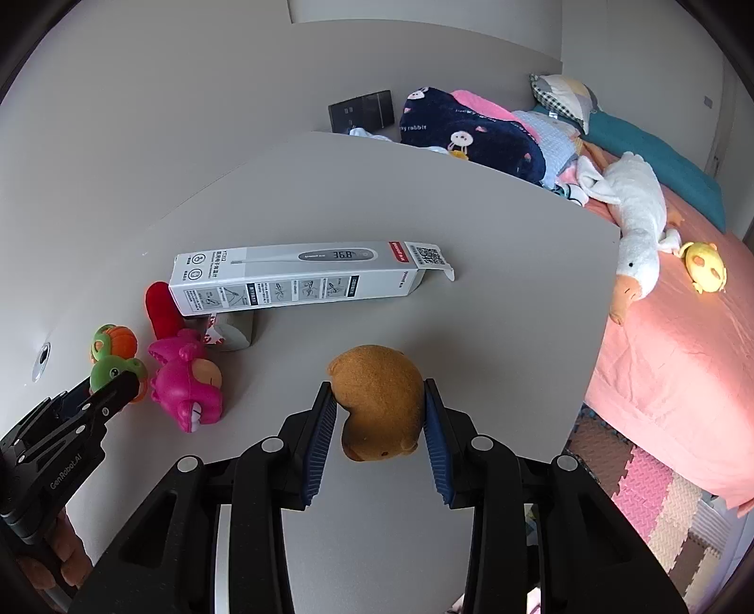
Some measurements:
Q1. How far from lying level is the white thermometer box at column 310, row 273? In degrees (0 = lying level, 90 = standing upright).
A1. 16 degrees

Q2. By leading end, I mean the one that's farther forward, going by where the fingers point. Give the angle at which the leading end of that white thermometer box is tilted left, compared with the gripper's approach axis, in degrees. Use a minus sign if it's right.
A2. -70

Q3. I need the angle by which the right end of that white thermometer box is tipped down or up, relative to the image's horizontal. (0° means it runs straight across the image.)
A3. 5 degrees up

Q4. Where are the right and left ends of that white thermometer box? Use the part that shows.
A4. column 453, row 264 and column 169, row 291

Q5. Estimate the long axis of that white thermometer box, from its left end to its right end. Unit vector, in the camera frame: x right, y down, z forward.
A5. [0.94, -0.11, 0.32]

